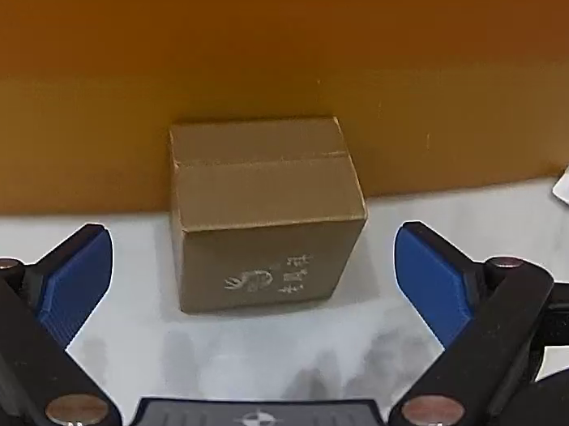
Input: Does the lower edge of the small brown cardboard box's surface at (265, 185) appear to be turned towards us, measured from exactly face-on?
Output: Yes
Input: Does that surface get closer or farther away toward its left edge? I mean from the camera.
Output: Closer
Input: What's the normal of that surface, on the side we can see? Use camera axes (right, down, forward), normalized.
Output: [0.14, -0.55, -0.82]
